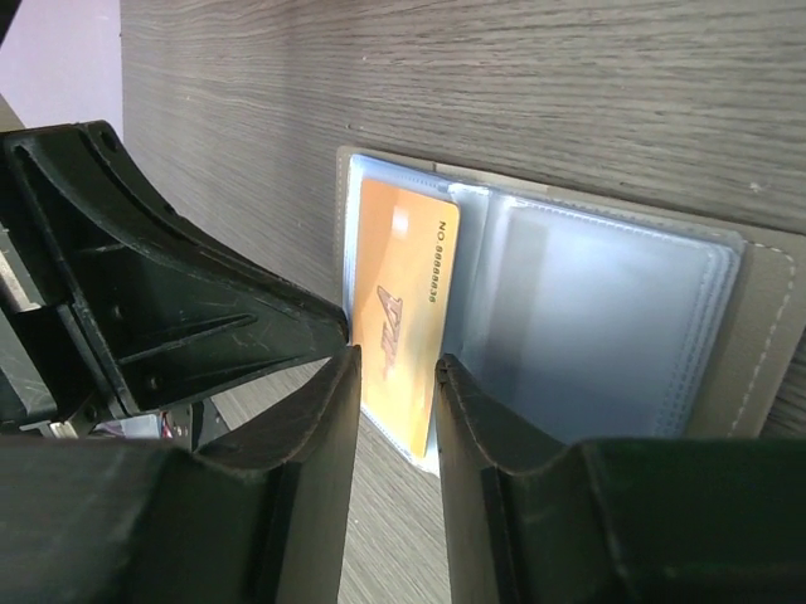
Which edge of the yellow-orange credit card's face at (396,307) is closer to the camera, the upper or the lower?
upper
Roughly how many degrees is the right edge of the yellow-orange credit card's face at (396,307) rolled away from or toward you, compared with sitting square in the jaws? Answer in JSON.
{"direction": "toward", "degrees": 54}
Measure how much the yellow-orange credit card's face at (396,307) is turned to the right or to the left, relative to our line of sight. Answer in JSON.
{"direction": "left", "degrees": 56}
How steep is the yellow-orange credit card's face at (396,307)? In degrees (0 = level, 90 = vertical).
3 degrees
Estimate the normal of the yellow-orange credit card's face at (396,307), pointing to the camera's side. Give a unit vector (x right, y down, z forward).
x=-0.81, y=0.12, z=-0.57
